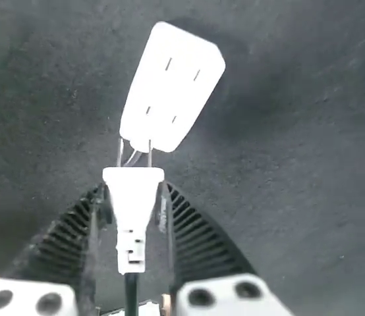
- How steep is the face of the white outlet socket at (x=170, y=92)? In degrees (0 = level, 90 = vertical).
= 4°
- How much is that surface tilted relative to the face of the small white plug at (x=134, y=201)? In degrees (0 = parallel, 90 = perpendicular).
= 55°
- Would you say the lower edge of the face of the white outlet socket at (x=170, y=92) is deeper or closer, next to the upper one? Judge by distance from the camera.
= deeper
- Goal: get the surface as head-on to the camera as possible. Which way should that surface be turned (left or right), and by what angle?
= turn it 2° right
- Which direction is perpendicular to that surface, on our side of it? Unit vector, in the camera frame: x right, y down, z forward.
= (0.00, 0.58, -0.82)
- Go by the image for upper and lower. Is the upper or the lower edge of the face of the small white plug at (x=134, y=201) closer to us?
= lower
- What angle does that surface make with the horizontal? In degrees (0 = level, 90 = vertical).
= 58°
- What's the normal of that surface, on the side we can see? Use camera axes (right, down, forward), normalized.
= (0.13, -0.34, -0.93)
